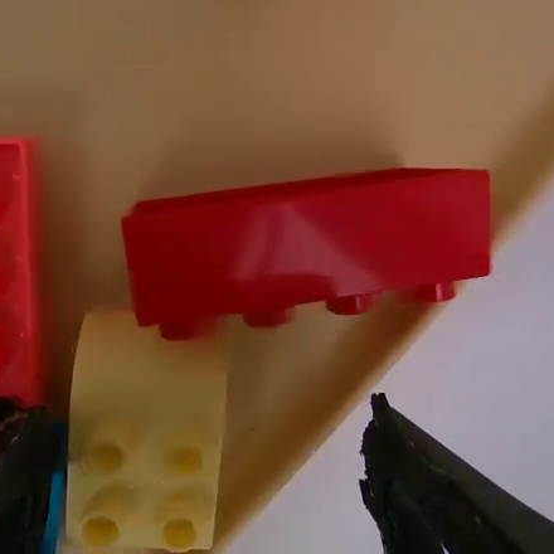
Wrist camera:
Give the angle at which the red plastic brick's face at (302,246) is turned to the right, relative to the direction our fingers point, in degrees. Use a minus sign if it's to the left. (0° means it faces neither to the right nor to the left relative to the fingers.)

2

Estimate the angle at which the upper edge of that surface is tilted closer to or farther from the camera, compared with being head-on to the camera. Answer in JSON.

{"direction": "closer", "degrees": 9}

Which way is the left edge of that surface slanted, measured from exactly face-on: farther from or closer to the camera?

Closer.

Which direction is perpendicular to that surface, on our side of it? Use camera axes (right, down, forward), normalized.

[0.18, 0.21, -0.96]

